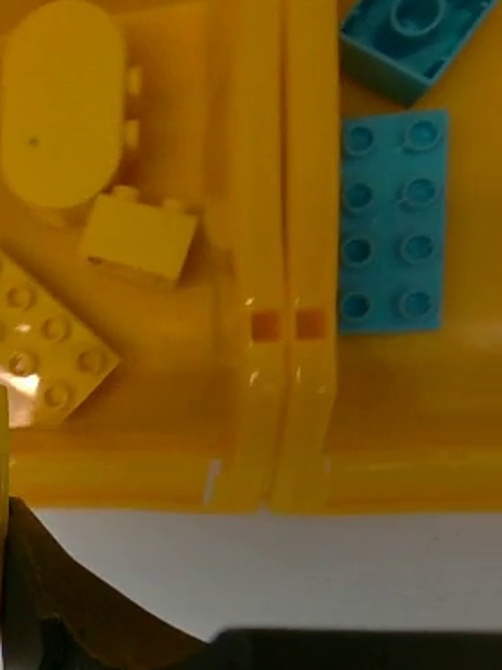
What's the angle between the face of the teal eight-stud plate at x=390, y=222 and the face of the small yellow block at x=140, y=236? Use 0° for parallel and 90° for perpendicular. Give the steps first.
Normal (right, down, forward): x=0.15, y=-0.01, z=-0.99
Other normal: x=0.07, y=-0.05, z=-1.00
Result: 5 degrees
